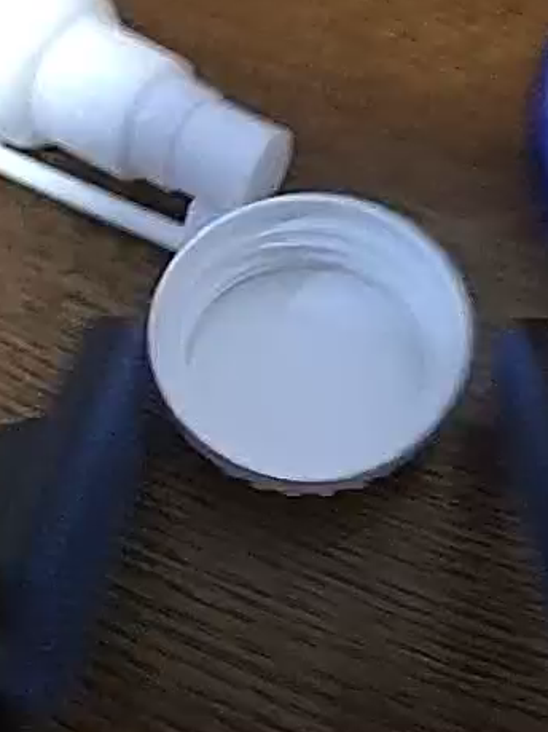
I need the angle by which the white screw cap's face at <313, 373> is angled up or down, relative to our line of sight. up by 20 deg
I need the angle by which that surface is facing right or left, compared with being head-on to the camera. left by 2 deg
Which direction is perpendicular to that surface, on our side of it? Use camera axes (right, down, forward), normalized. (-0.07, -0.36, -0.93)
